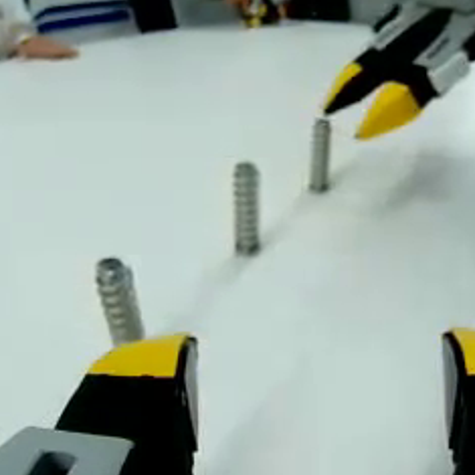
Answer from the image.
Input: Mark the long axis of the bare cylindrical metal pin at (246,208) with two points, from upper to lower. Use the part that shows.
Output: (245,162) and (247,253)
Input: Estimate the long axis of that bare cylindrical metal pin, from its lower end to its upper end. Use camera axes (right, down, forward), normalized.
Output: [-0.02, -0.83, -0.56]
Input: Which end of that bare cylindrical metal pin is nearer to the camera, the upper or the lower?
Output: The upper end.
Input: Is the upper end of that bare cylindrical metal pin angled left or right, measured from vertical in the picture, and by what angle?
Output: 1 deg left.
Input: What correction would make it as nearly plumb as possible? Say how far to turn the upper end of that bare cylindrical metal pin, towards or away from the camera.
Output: 0 deg.
